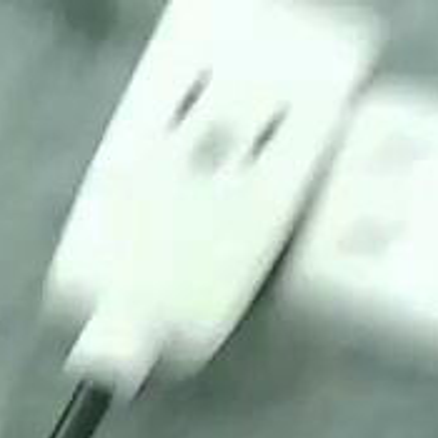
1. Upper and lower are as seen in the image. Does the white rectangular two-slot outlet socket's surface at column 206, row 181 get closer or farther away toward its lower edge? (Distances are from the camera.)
Closer.
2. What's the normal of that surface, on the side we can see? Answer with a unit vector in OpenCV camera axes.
x=0.17, y=-0.31, z=-0.94
